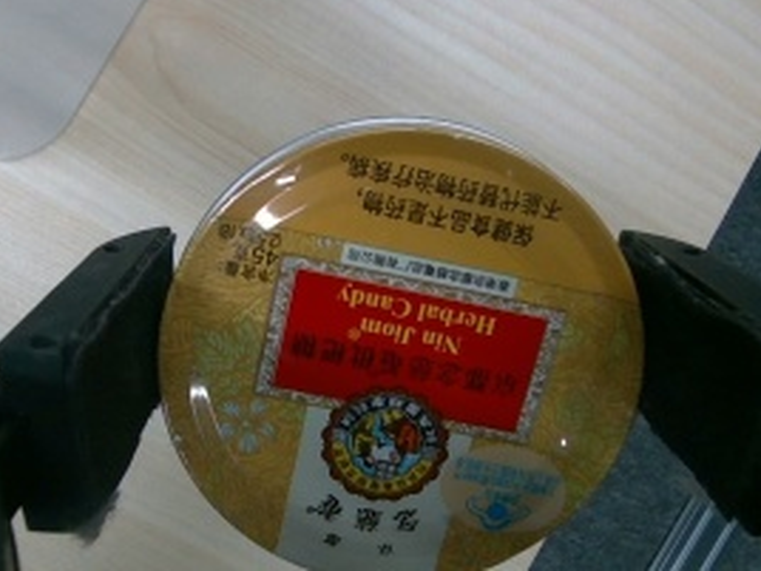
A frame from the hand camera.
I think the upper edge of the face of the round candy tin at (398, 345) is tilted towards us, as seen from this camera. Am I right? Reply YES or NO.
YES
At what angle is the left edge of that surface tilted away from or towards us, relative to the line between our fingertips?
towards by 1 deg
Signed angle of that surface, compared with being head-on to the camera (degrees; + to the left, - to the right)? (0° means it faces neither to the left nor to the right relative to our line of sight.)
-7
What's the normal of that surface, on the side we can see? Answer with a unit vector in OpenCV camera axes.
[0.09, 0.22, -0.97]
